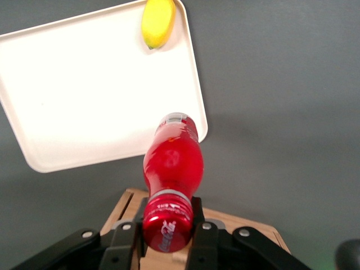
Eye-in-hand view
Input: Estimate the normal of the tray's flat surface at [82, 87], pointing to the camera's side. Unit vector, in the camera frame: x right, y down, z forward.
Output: x=-0.04, y=0.24, z=-0.97
